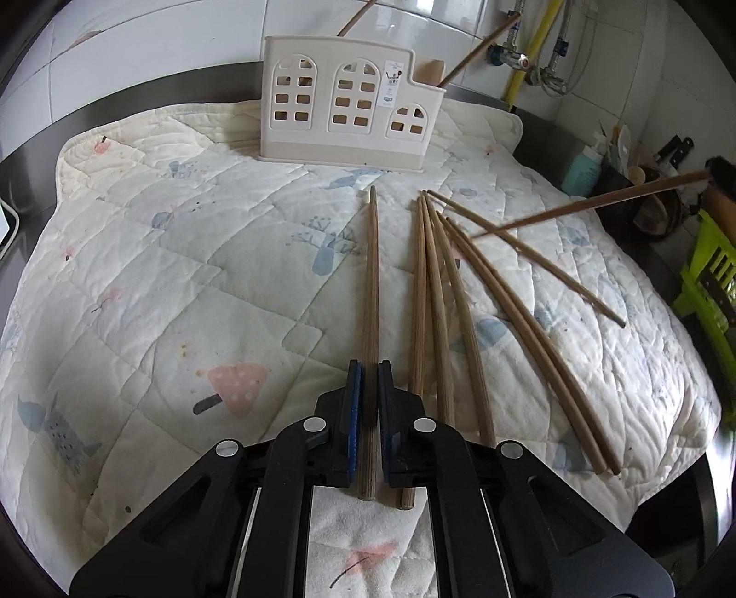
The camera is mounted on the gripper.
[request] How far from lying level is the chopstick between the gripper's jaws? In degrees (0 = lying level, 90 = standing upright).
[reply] 1 degree
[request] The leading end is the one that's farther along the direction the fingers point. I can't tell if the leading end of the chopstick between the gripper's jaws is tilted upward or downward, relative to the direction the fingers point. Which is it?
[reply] up
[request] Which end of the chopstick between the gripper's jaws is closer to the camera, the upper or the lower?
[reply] lower
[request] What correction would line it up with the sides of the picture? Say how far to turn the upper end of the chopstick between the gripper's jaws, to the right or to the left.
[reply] turn it left by 1 degree
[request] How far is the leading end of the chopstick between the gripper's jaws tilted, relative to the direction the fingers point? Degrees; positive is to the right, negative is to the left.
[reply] 1
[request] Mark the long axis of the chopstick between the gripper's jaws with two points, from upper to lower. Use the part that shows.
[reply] (x=373, y=185) and (x=368, y=500)
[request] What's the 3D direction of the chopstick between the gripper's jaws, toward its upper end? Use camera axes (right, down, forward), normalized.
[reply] (0.02, -0.74, 0.68)
